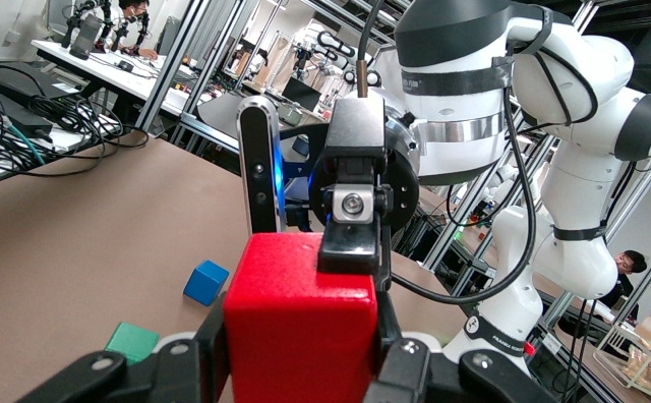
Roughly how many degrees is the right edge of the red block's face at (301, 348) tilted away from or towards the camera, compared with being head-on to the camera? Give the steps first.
Normal (right, down, forward): [-0.02, 0.32, -0.95]
Result: Towards the camera by 5°
